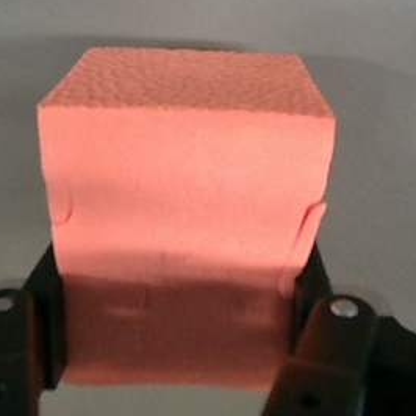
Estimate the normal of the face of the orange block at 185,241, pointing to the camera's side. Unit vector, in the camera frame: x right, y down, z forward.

x=-0.01, y=0.51, z=-0.86

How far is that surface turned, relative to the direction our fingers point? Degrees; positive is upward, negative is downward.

-11

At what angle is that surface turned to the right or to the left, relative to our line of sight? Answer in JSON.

{"direction": "left", "degrees": 3}

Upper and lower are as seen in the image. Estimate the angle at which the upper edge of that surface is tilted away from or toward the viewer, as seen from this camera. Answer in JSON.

{"direction": "toward", "degrees": 33}

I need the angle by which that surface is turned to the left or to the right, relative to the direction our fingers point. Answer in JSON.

{"direction": "right", "degrees": 1}

